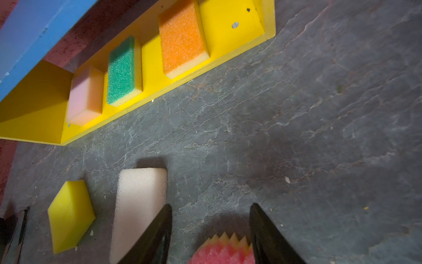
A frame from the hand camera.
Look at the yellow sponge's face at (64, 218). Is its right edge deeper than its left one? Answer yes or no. No.
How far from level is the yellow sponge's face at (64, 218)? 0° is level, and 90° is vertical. 1°.
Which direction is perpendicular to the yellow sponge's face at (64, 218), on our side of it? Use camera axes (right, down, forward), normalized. [-0.41, -0.22, -0.89]
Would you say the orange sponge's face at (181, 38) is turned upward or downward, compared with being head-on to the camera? Up.
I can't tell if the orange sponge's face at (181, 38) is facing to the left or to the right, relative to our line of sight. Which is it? Left.
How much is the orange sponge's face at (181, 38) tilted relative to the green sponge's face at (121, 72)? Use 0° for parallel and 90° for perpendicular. 0°.
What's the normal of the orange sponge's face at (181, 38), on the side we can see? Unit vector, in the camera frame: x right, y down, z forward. [-0.42, -0.20, -0.89]
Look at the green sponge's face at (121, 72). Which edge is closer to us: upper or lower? Lower.
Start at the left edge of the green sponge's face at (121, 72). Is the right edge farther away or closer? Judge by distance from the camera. Closer.
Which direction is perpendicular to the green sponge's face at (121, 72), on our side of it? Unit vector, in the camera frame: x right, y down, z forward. [-0.41, -0.20, -0.89]
